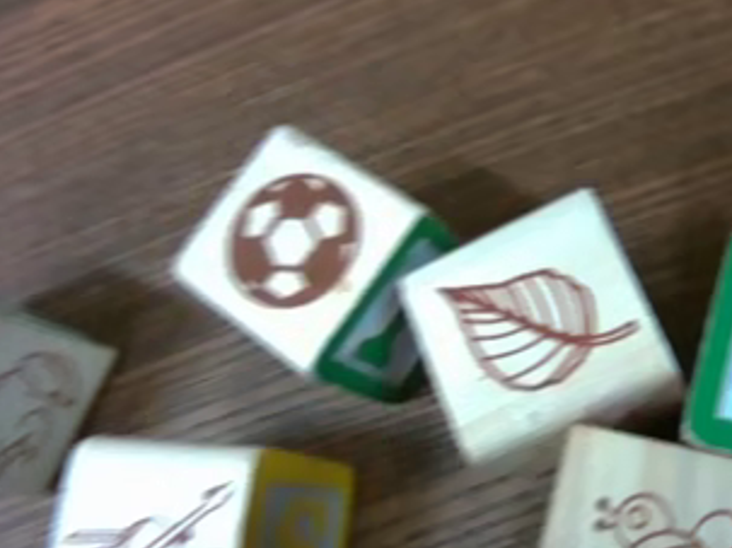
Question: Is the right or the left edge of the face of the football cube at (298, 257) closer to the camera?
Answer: The right edge

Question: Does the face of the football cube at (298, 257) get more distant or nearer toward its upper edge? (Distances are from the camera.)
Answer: More distant

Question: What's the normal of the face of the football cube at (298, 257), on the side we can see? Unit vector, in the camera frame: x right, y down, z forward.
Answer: [-0.47, -0.31, -0.82]

